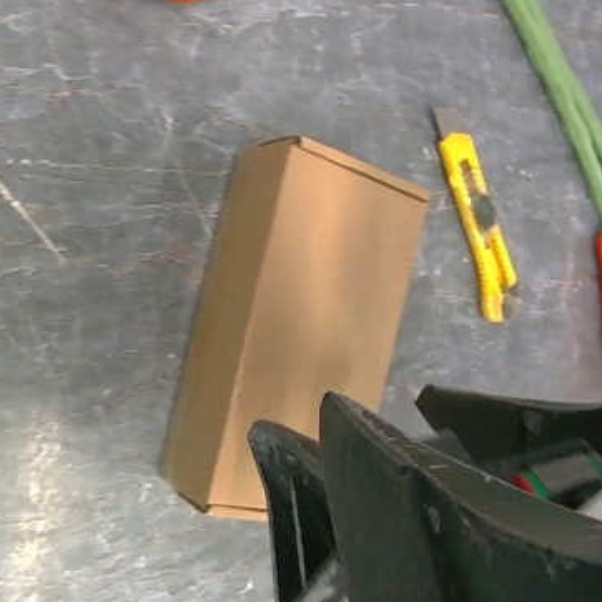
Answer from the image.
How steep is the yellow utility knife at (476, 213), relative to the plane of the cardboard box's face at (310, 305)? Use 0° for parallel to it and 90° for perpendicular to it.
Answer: 1 deg
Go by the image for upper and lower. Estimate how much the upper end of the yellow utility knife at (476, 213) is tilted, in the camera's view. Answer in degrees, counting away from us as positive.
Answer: -17
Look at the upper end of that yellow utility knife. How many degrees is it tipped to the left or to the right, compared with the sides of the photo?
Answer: left by 17 deg
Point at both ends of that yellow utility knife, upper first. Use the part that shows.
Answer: (443, 105) and (508, 320)
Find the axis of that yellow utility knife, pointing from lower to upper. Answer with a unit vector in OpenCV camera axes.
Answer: (-0.35, -0.88, -0.32)
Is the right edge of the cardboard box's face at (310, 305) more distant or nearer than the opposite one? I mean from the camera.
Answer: more distant
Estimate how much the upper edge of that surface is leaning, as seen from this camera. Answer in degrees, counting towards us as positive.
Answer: 5
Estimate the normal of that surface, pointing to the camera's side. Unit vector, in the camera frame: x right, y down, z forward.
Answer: (0.60, 0.07, -0.80)
